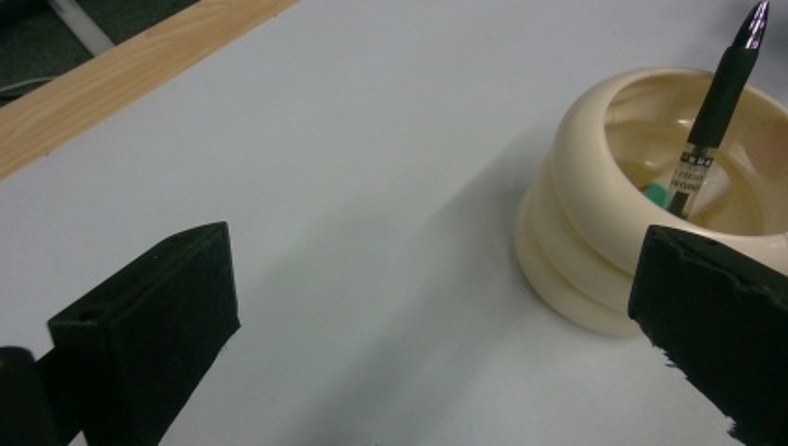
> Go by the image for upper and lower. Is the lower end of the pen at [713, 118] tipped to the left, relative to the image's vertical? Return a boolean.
True
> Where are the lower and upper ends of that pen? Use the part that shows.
[671, 214] and [768, 0]
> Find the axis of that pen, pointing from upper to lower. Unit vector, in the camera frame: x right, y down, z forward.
x=-0.14, y=0.91, z=0.39
